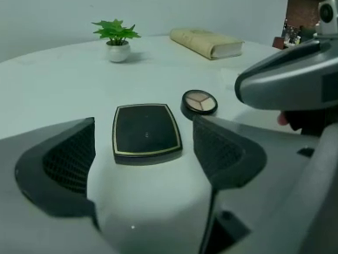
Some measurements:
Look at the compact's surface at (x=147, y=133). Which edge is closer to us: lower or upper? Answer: Lower
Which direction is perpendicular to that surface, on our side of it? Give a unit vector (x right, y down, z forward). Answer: [0.10, -0.57, -0.81]
